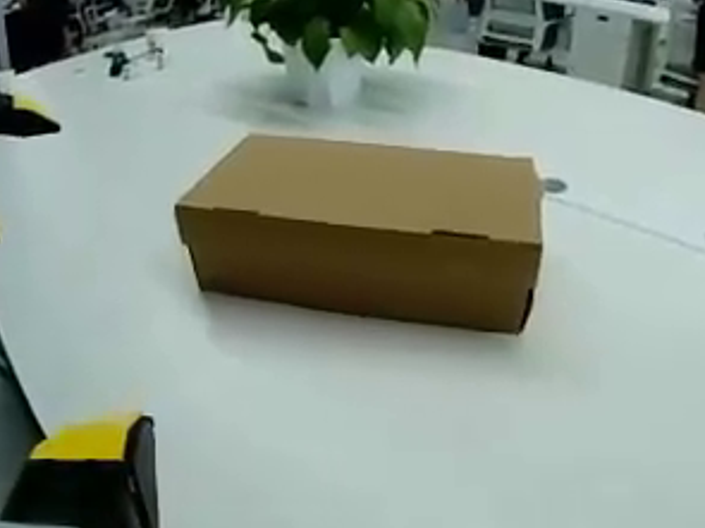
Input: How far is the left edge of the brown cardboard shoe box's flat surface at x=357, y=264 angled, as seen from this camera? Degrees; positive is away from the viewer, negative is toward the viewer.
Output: 18
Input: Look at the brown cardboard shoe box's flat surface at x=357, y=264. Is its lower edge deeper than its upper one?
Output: Yes.
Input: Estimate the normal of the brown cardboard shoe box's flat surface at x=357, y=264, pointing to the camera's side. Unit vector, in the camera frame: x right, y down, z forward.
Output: [-0.26, 0.59, -0.76]
